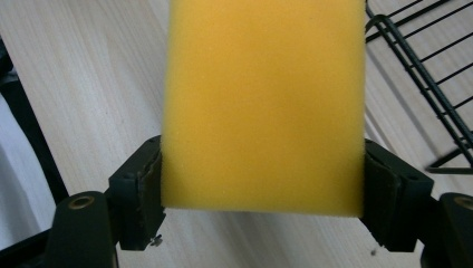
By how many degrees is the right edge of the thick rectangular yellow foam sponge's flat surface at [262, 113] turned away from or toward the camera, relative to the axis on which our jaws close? Toward the camera by 2°
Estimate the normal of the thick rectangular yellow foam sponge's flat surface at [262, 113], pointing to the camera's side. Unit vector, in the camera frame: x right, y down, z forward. (-0.03, -0.02, -1.00)
